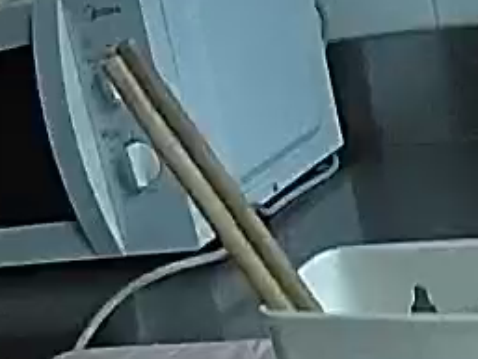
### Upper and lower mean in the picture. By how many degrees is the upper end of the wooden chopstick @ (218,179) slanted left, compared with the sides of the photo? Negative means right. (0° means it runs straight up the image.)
35

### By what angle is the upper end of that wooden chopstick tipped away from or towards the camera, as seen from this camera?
8 deg towards

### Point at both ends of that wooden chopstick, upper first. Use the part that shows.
(123,44) and (314,314)

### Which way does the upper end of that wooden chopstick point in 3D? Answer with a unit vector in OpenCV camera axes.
[-0.57, -0.81, -0.14]

